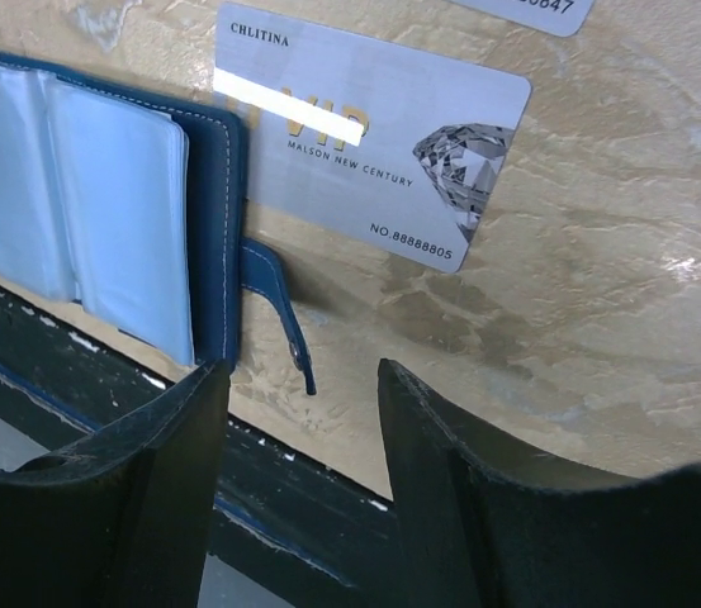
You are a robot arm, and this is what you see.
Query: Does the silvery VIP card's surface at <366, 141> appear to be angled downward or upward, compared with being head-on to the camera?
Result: down
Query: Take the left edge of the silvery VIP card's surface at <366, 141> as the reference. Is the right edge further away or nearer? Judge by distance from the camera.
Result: nearer
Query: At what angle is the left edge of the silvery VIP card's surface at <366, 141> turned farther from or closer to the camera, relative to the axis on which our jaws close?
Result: 25 deg farther
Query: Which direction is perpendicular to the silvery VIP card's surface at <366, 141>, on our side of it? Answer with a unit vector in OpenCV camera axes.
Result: [-0.36, 0.48, -0.80]
